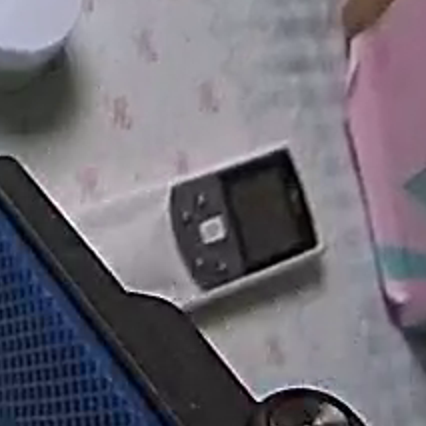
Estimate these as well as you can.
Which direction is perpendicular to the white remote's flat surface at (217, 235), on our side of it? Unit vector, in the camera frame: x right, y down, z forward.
[0.47, -0.30, -0.83]

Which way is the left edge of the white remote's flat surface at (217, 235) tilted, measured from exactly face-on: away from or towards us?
Towards

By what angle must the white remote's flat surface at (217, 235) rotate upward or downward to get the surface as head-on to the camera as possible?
Turn it down by 19 degrees

